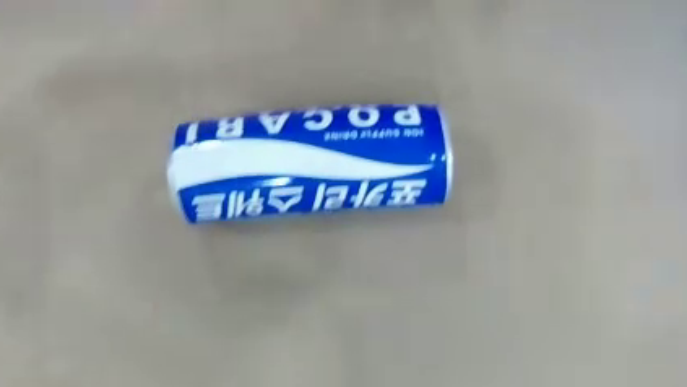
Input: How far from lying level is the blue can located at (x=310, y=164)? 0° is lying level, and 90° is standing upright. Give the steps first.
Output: Ends: left (x=168, y=175); right (x=452, y=162)
Axis, right to left (right, down, forward): x=-1.00, y=0.04, z=-0.01
Up: x=0.01, y=-0.18, z=-0.98
Result: 0 degrees
